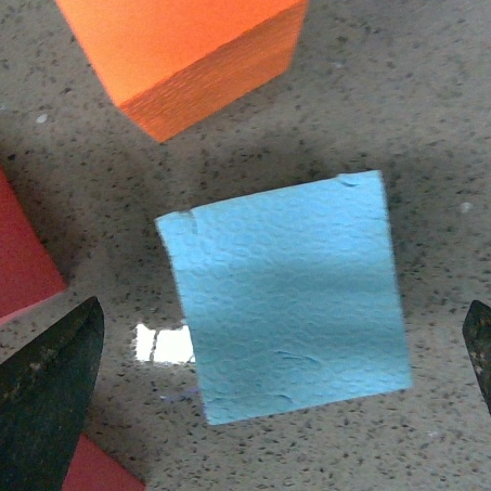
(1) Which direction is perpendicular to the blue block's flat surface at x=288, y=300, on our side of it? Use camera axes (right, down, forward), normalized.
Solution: [0.03, 0.06, -1.00]
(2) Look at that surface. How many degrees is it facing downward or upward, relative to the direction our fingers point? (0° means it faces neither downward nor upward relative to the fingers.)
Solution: Upward by 28 degrees
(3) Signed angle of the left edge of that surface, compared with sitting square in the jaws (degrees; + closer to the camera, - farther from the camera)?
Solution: 0
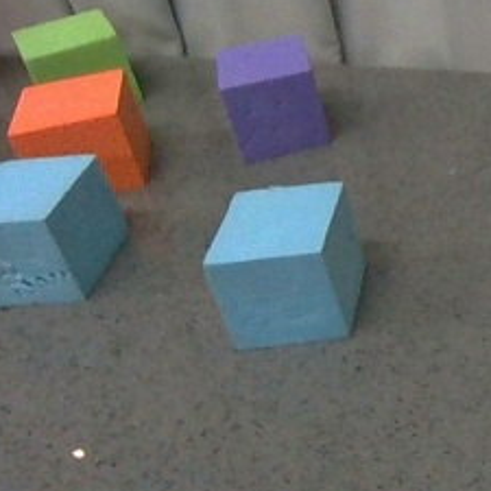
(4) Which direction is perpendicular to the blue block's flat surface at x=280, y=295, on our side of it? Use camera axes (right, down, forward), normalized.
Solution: [-0.19, 0.70, -0.69]
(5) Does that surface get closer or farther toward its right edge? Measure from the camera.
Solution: Closer
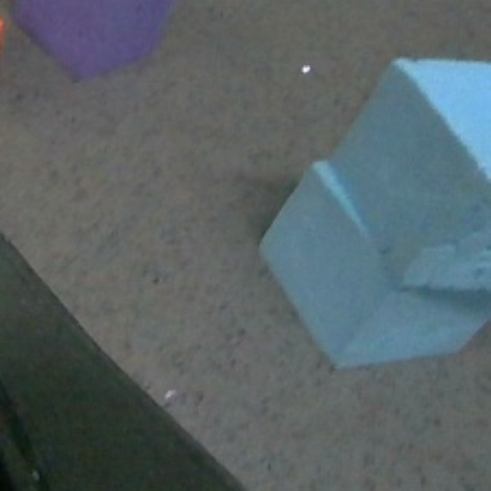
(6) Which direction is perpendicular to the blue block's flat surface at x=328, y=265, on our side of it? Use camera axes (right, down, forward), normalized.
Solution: [-0.83, 0.14, -0.53]
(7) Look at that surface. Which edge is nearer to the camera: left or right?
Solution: The right edge
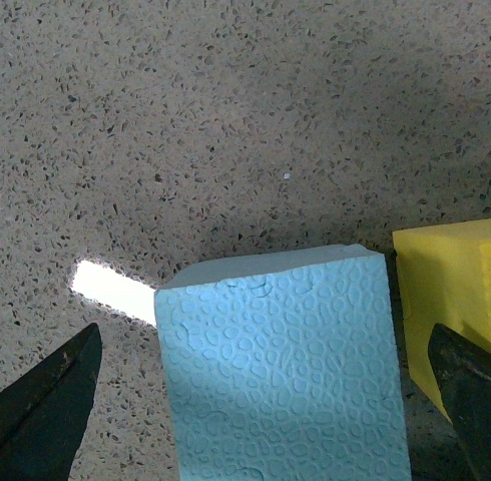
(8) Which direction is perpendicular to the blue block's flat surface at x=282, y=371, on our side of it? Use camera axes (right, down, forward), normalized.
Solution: [-0.05, 0.04, -1.00]
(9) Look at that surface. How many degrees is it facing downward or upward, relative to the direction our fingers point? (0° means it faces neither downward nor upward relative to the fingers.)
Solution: Upward by 27 degrees
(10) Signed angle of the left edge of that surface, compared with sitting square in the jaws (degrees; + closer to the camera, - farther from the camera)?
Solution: -6
